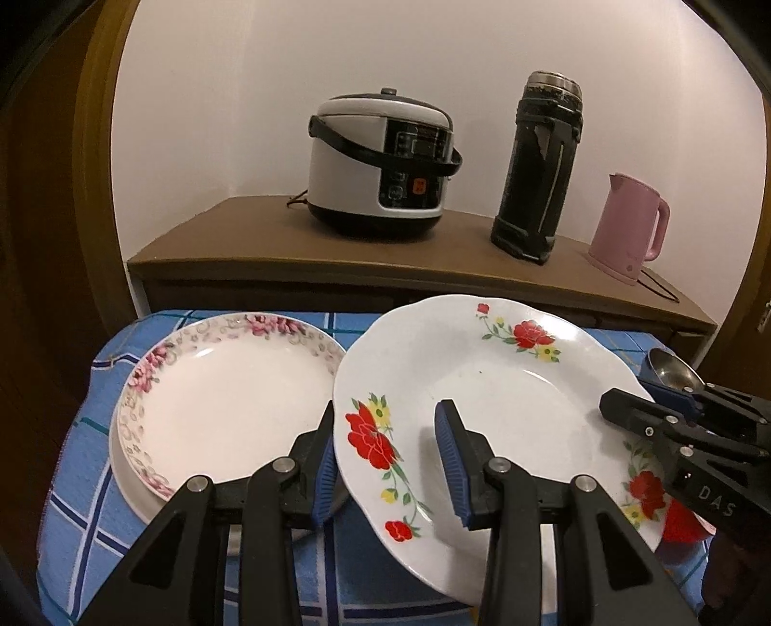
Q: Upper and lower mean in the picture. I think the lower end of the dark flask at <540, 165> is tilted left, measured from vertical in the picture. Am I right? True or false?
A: True
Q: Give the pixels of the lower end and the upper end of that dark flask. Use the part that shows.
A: <519, 257> and <552, 72>
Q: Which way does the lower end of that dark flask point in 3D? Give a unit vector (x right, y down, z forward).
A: (-0.09, 0.86, 0.50)
